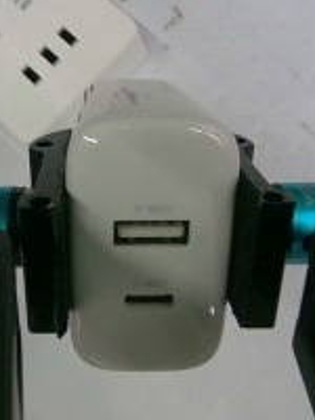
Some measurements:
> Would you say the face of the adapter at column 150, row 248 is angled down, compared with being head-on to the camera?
Yep.
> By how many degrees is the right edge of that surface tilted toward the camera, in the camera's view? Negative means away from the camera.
-7
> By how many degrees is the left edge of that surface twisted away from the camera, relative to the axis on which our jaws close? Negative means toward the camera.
1
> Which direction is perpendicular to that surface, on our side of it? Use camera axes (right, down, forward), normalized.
[0.13, 0.36, -0.92]
